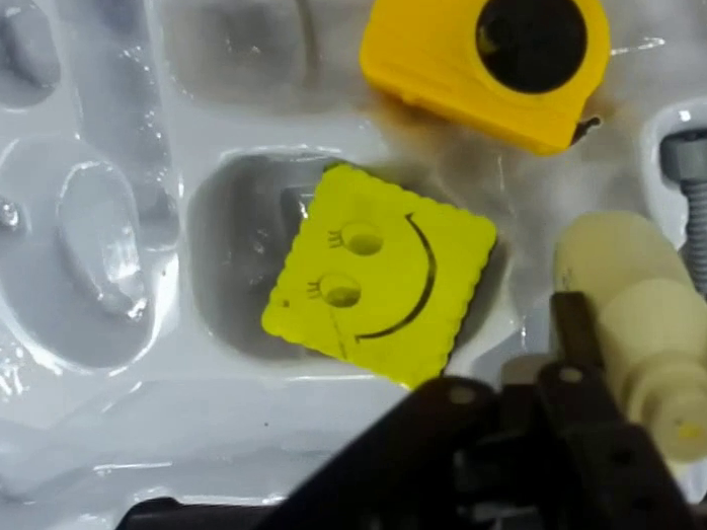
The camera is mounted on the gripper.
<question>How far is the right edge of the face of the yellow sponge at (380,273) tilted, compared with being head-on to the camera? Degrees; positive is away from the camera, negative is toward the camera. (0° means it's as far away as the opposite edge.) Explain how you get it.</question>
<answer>Normal (right, down, forward): [-0.16, -0.02, -0.99]
Result: -7</answer>
